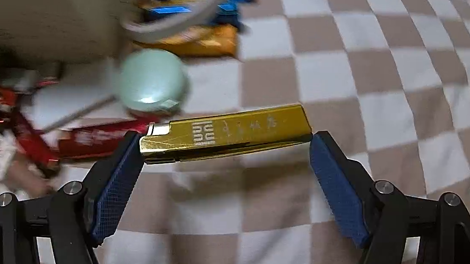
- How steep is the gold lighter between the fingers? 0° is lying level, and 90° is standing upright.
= 8°
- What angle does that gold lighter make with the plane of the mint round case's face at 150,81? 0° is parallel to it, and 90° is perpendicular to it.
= 10°
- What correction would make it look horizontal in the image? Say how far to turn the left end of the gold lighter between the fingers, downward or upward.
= Turn it upward by 8°
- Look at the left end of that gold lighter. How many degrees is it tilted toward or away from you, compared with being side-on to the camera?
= Toward me by 6°
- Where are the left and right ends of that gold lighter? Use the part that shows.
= 140,145 and 310,121
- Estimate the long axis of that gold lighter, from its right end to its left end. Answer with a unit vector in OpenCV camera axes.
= x=-0.98, y=0.14, z=-0.12
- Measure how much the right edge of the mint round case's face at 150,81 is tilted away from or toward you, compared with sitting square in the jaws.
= Toward me by 7°
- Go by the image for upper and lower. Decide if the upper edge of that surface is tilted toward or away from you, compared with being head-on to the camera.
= Away from me
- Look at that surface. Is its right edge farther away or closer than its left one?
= Closer
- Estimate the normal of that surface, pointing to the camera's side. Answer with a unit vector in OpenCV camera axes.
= x=-0.09, y=-0.30, z=-0.95
